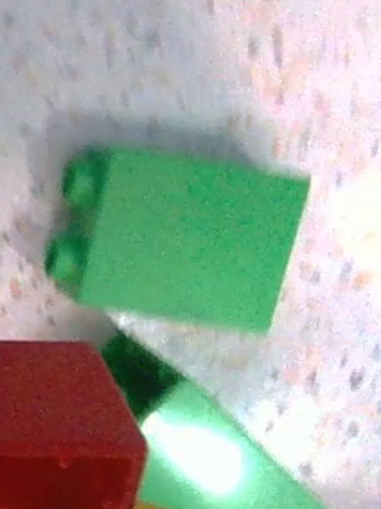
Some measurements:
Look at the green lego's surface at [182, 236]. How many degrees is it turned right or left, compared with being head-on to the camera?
right by 24°
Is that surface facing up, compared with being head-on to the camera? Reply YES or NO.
NO
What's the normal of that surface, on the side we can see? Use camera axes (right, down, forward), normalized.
[0.41, 0.18, -0.90]
